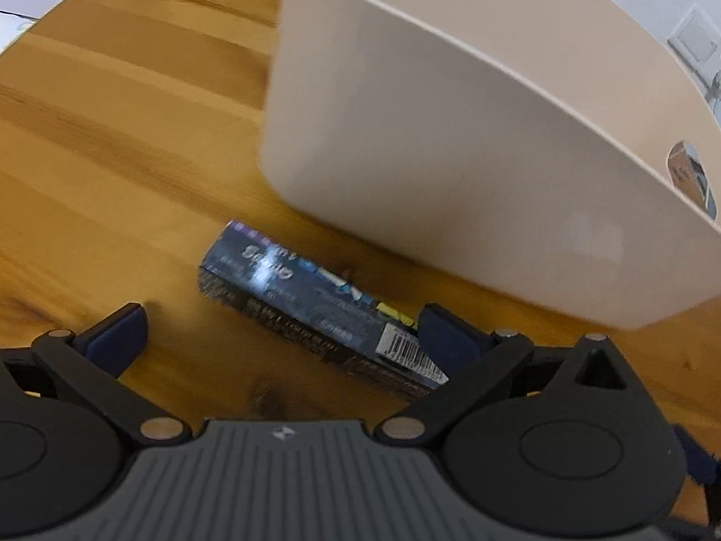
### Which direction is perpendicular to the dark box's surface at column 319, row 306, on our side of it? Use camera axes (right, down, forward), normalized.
[0.35, -0.30, -0.89]

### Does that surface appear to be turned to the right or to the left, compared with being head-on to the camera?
Right.

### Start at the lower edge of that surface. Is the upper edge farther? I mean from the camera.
Yes.

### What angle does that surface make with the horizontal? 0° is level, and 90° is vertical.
4 degrees.

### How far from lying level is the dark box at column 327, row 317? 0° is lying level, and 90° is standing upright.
2 degrees.

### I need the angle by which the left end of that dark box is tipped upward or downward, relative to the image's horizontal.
30 degrees up.

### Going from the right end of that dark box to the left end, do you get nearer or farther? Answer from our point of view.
Nearer.

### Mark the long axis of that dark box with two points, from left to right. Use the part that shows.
column 210, row 247 and column 445, row 381

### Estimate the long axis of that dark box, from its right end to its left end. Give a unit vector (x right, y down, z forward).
[-0.85, -0.50, -0.16]

